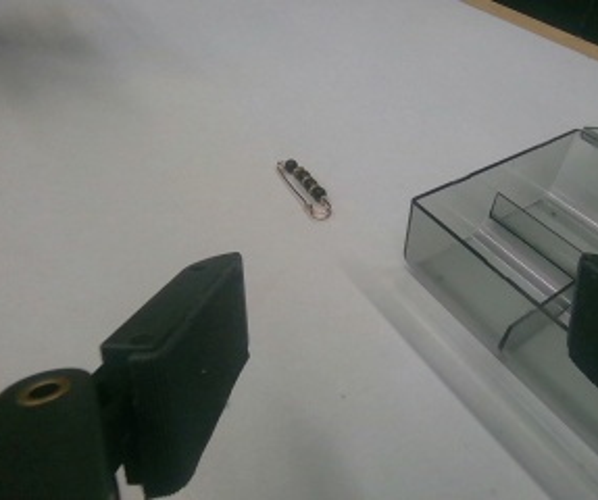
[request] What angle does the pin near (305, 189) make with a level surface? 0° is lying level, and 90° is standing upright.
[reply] 2 degrees
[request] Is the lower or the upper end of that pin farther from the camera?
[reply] the upper end
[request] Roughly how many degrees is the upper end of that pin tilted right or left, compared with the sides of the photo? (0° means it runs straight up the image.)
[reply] 39 degrees left
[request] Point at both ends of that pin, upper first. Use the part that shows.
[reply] (282, 160) and (328, 217)
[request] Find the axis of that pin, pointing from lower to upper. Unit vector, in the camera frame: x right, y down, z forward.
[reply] (-0.45, -0.65, 0.61)
